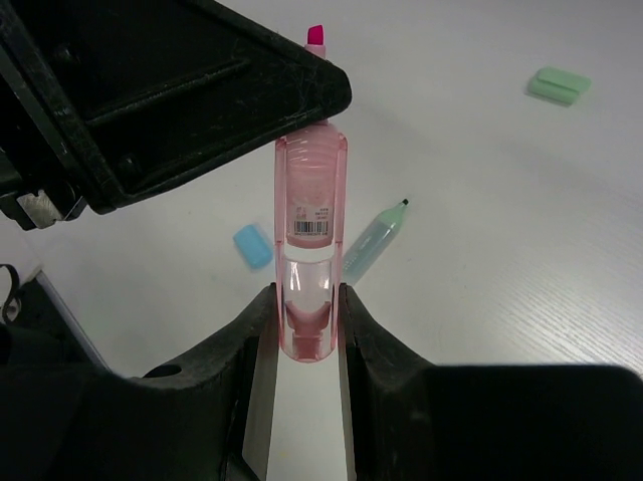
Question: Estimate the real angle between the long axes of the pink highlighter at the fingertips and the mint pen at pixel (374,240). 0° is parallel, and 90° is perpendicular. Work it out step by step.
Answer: Ends: upper (313,120); lower (305,362)
Axis, lower to upper (right, down, forward): x=0.04, y=-0.99, z=-0.17
Other ends: upper (407,200); lower (341,279)
Other axis, lower to upper: x=0.64, y=-0.77, z=0.04
Result: 39°.

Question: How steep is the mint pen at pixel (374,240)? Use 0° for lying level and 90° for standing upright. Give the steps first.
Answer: Ends: lower (341,279); upper (407,200)
Axis, upper to lower (right, down, forward): x=-0.64, y=0.77, z=-0.04
Up: x=-0.27, y=-0.34, z=-0.90
Result: 3°.

